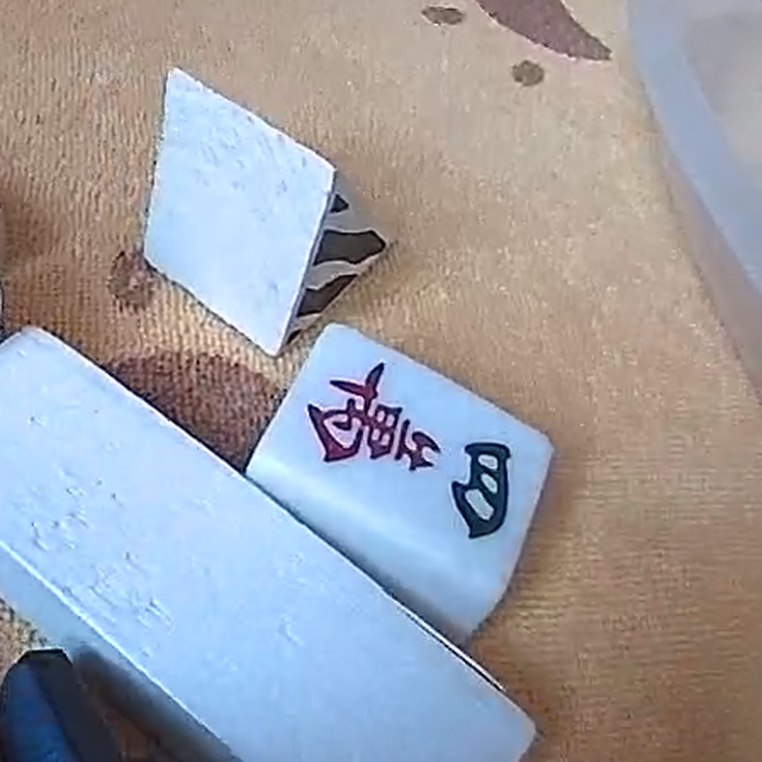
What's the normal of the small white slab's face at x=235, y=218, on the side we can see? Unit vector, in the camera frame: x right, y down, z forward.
(-0.52, 0.56, -0.65)
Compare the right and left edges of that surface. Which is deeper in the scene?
Left
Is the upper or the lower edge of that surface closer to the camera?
Upper
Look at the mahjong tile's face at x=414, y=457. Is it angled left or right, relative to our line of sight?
Right
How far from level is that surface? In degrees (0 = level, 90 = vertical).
2°
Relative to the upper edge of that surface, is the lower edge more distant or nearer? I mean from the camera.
Nearer
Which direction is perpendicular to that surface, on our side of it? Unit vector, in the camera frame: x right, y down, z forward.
(0.30, -0.60, -0.74)
